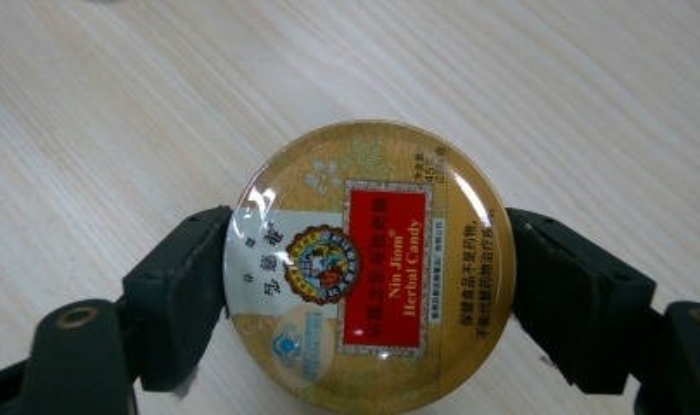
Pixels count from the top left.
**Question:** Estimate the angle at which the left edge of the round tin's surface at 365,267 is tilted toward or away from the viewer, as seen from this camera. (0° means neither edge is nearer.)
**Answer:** 8° toward the viewer

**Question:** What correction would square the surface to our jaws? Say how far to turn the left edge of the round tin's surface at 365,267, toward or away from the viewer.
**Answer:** turn it 3° away from the viewer

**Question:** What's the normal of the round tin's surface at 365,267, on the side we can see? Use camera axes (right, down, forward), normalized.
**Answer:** (0.10, -0.03, -1.00)

